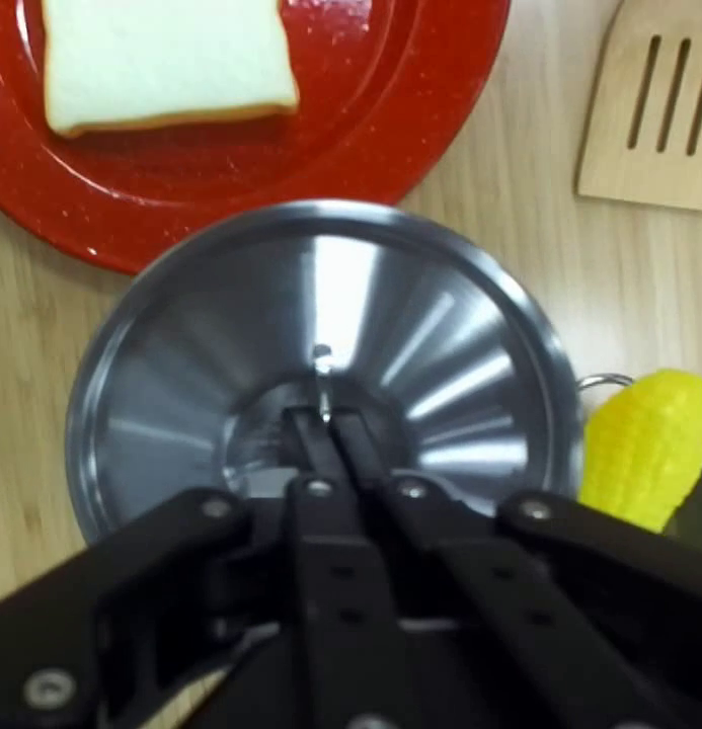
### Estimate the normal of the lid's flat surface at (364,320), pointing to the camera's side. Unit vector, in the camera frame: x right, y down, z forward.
x=0.16, y=0.05, z=-0.99

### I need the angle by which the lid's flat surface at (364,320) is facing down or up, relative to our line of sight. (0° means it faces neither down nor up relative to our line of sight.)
0°.

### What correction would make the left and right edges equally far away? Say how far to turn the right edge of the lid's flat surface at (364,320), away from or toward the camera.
Turn it toward the camera by 10°.

